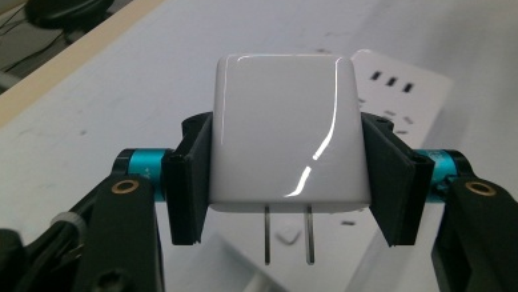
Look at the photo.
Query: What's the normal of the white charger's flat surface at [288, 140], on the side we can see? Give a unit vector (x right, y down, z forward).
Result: x=-0.05, y=-0.26, z=-0.96
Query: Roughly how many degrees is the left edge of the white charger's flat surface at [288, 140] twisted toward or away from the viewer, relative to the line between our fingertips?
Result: 3 deg away
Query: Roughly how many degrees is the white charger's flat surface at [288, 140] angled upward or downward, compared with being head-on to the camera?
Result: 16 deg up
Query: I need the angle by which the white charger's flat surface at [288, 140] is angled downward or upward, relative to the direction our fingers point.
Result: 36 deg up
